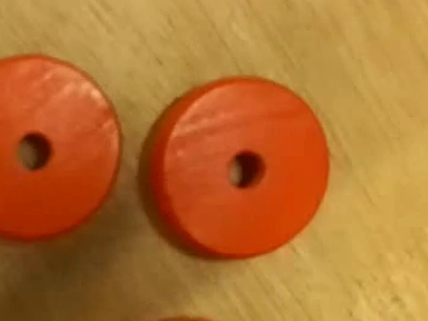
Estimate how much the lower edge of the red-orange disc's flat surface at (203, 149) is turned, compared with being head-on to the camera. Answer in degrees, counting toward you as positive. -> 3
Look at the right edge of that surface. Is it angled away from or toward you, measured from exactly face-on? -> away from me
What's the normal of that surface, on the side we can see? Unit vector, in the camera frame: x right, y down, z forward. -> x=0.30, y=-0.04, z=-0.95
